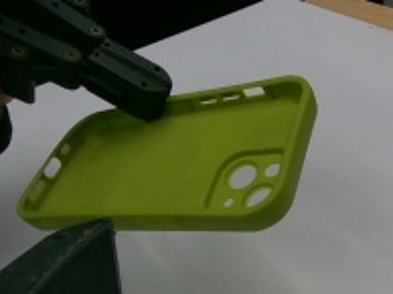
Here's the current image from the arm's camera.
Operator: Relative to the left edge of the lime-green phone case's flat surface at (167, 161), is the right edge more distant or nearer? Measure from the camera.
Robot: nearer
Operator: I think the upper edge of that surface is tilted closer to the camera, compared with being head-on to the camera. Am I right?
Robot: nope
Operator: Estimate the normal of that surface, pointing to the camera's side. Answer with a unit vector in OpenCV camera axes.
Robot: x=-0.50, y=-0.67, z=-0.55
